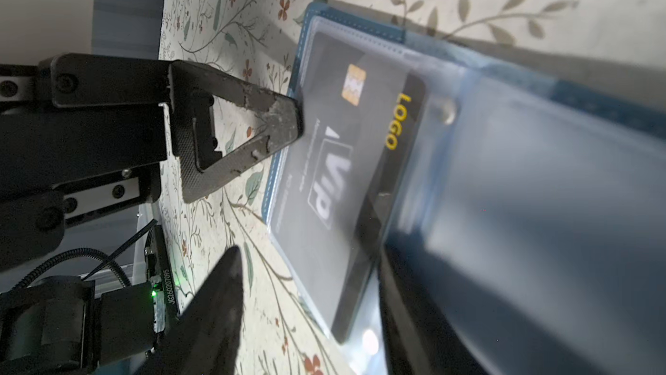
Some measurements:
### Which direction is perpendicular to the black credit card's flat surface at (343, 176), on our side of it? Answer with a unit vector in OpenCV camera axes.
[-0.79, 0.11, -0.60]

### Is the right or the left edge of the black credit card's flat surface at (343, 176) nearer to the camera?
Right

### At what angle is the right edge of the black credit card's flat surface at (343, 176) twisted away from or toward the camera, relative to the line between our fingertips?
56 degrees toward

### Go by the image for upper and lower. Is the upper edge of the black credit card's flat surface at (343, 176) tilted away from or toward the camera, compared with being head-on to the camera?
Toward

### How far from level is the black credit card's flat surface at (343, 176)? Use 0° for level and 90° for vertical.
1 degree

